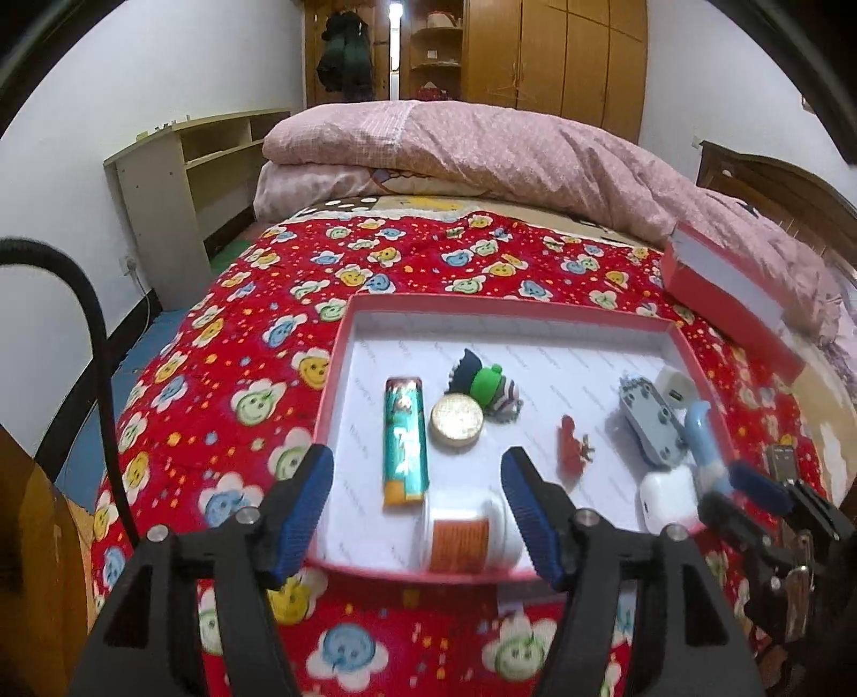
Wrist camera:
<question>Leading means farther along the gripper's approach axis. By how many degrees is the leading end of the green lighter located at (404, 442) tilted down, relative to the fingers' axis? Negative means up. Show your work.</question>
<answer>Ends: upper (400, 377); lower (409, 506)
Axis, lower to upper (right, down, forward): x=-0.10, y=-0.75, z=0.65
Fingers: x=-0.05, y=-0.21, z=0.98
Result: -37</answer>
